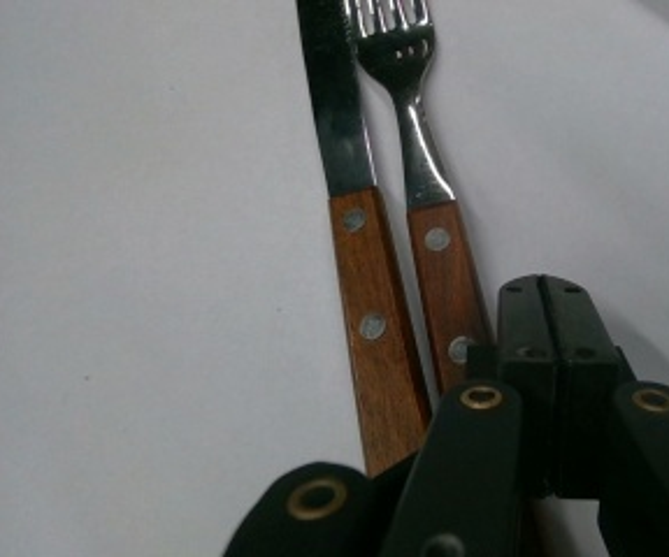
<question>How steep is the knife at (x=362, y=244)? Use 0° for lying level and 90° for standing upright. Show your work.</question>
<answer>Ends: lower (x=406, y=466); upper (x=315, y=0)
Axis, upper to lower (right, down, forward): x=0.14, y=0.87, z=-0.47
Up: x=-0.35, y=-0.34, z=-0.87
Result: 4°</answer>
